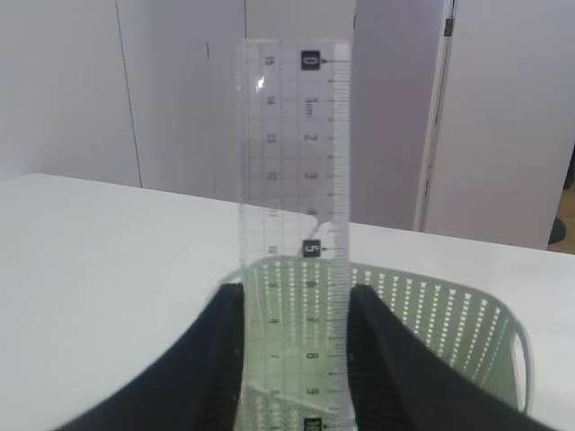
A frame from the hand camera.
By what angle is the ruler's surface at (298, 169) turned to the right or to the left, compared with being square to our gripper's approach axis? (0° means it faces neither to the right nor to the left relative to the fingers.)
right by 1 deg
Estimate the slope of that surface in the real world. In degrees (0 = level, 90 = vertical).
75 deg
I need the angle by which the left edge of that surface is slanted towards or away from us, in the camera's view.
towards by 3 deg
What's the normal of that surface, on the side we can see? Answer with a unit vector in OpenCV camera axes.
[0.02, 0.17, -0.99]
